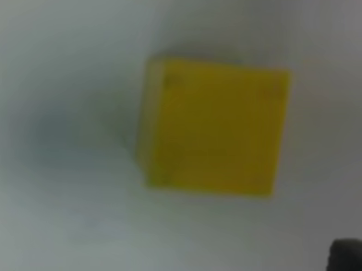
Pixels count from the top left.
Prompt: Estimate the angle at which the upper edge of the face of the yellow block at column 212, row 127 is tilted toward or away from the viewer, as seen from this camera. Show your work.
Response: Normal (right, down, forward): (0.17, 0.10, -0.98)
Result: Toward the viewer by 5°

